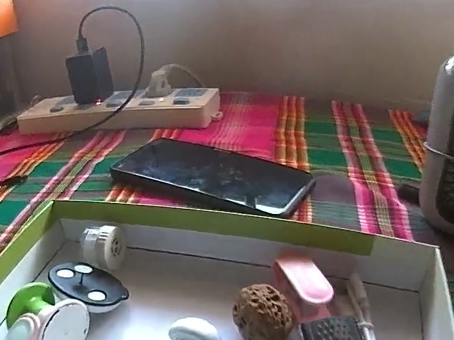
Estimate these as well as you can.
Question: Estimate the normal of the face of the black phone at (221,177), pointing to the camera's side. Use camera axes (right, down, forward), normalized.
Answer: (-0.02, -0.88, -0.47)

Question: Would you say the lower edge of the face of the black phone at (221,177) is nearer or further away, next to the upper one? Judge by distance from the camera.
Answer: nearer

